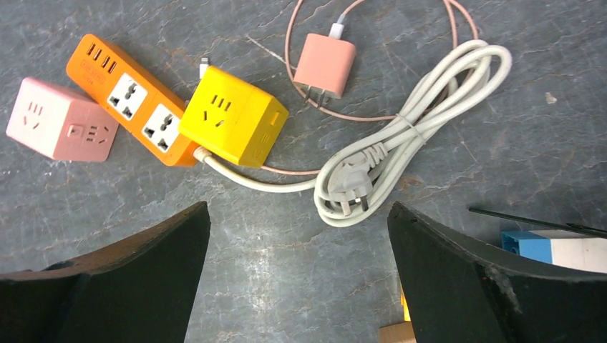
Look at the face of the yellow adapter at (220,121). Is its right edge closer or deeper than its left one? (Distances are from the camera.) Closer
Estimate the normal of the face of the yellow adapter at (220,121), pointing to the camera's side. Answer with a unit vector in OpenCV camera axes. x=-0.17, y=-0.03, z=-0.98
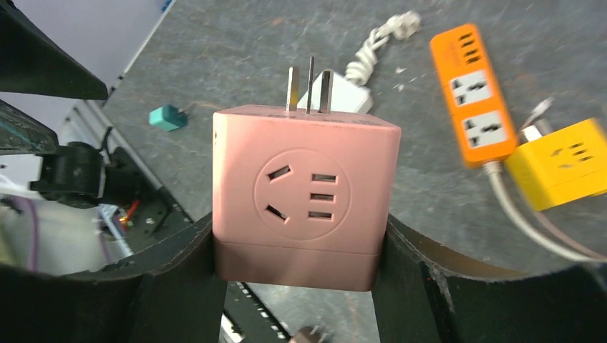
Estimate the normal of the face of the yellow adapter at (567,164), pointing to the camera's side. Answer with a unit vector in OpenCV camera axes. x=-0.37, y=-0.21, z=-0.91
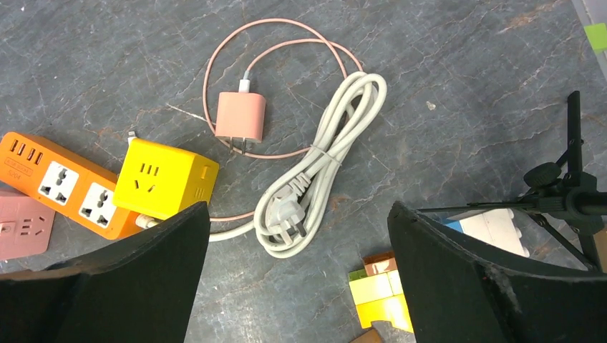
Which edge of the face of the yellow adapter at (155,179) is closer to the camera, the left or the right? The right edge
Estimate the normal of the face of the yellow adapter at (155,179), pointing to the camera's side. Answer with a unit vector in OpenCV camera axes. x=-0.08, y=-0.13, z=-0.99
